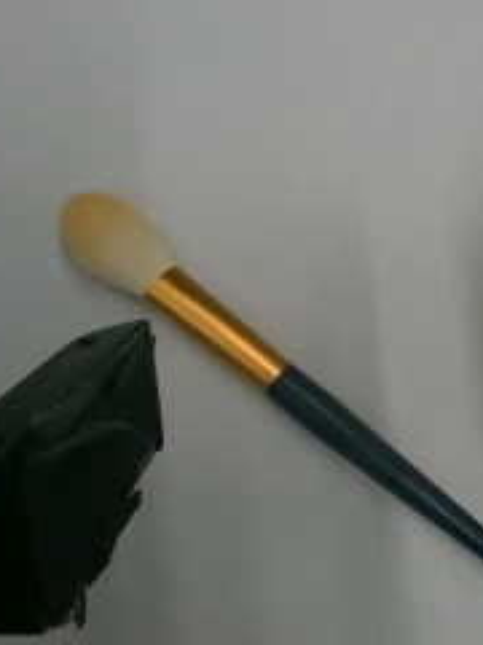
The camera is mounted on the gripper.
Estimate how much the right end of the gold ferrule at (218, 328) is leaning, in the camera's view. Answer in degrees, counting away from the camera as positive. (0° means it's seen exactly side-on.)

-8

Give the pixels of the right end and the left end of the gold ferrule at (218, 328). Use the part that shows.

(276, 377) and (159, 277)

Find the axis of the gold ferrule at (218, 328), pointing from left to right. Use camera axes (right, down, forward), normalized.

x=0.75, y=0.65, z=-0.12

